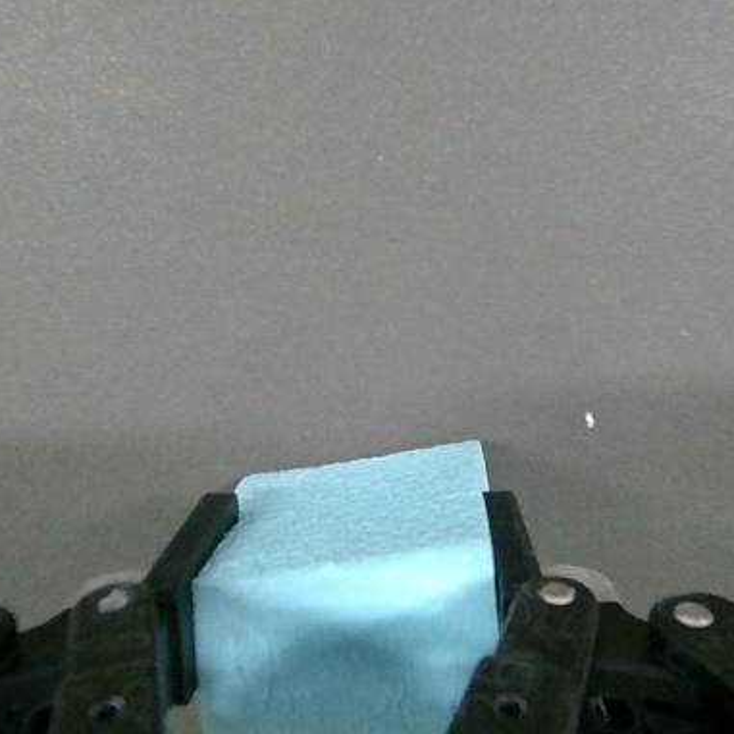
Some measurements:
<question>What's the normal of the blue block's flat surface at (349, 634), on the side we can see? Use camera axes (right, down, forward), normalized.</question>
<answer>(-0.06, 0.10, -0.99)</answer>
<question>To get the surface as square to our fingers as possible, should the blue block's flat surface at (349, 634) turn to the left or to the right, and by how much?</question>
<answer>0 degrees</answer>
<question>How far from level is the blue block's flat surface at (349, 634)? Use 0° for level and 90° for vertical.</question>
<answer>3 degrees</answer>
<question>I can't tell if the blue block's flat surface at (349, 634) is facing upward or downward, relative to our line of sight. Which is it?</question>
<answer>downward</answer>
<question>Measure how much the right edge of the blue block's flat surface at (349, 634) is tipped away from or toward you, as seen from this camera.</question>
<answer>toward me by 5 degrees</answer>
